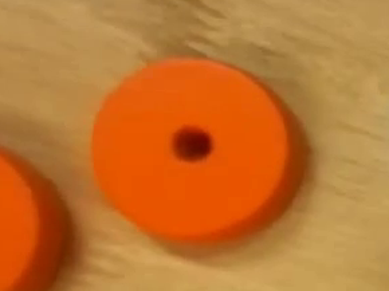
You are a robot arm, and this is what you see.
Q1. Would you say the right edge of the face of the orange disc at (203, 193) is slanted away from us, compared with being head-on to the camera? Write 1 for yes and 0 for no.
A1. 0

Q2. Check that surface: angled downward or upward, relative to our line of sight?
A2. Up

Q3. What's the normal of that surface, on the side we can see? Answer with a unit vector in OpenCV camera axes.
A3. [-0.29, -0.20, -0.94]

